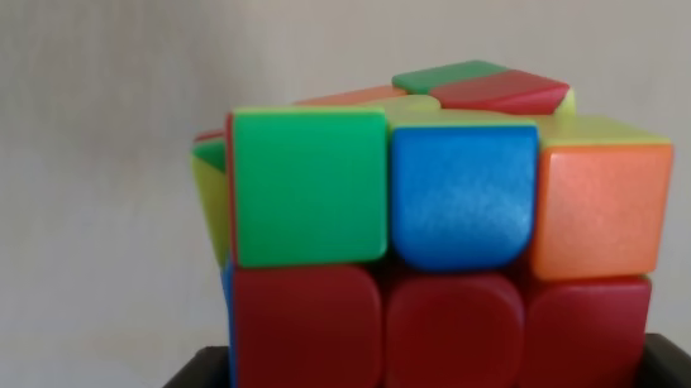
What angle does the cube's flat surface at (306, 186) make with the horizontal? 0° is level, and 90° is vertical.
10°
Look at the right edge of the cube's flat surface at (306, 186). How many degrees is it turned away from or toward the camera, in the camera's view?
2° away
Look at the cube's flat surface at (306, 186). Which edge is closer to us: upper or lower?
upper
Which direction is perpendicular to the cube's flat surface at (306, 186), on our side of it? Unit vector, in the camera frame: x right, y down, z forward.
[0.09, 0.22, -0.97]
